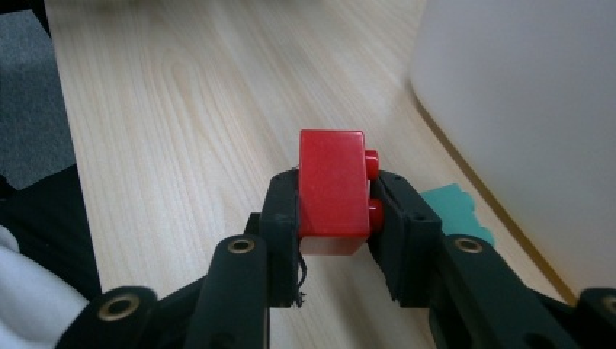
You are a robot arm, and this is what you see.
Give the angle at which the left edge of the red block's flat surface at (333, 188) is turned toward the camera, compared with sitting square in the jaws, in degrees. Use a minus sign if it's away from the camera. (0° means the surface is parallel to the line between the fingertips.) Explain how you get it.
Normal (right, down, forward): [0.00, -0.40, -0.91]
Line between the fingertips: [1.00, 0.01, 0.01]
Result: 0
